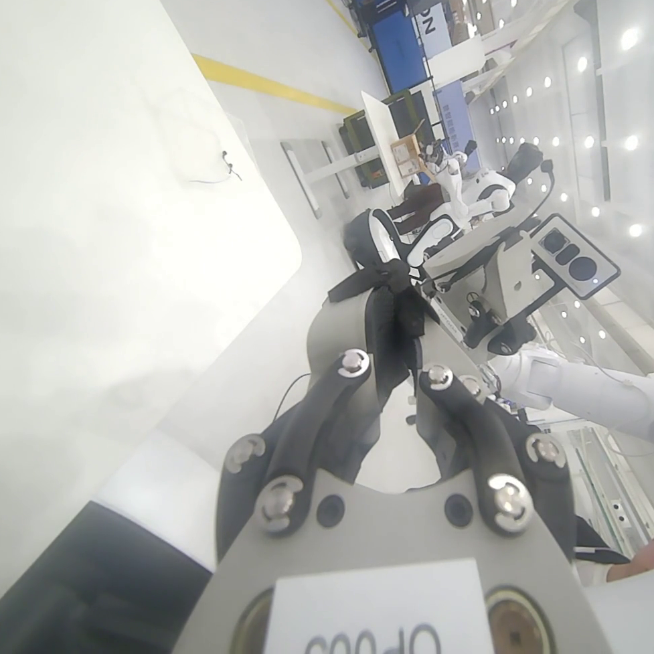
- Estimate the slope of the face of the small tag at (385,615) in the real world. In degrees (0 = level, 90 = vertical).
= 70°.
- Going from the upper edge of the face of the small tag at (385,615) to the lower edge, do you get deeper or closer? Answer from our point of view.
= Closer.
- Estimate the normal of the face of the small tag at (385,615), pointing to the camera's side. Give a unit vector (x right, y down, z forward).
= (-0.16, -0.78, -0.60)
